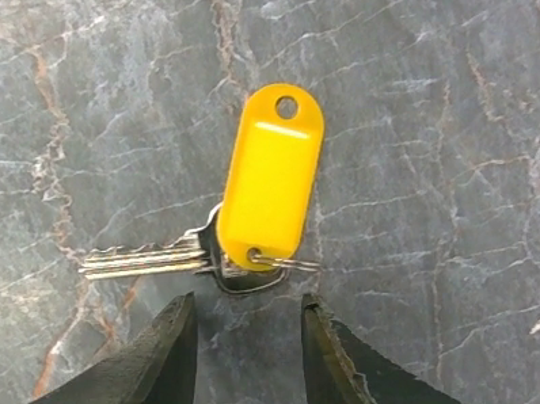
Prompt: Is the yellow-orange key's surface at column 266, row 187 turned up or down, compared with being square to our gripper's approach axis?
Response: Up

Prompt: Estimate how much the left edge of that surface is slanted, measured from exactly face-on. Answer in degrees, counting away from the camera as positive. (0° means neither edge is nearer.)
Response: -5

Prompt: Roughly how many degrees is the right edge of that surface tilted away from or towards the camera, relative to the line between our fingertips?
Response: 4° away from the camera

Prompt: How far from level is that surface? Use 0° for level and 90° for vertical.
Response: 6°

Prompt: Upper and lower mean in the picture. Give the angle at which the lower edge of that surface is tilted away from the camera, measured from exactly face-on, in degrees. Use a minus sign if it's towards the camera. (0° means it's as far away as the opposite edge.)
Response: 2

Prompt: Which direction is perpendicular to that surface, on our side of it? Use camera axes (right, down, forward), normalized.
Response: [0.10, 0.06, -0.99]

